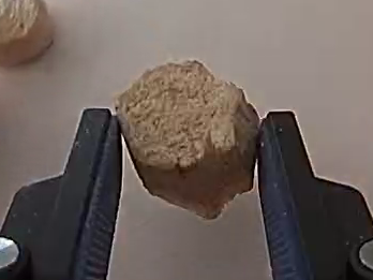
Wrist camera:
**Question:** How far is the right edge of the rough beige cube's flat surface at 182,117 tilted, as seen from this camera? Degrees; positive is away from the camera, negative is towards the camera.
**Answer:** -16

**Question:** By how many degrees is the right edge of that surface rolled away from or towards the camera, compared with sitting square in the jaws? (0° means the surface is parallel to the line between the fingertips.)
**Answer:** towards by 13°

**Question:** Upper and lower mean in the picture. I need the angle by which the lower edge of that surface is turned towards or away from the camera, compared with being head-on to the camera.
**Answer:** towards by 30°

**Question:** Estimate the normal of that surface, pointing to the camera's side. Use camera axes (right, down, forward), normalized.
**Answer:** (-0.23, -0.45, -0.86)

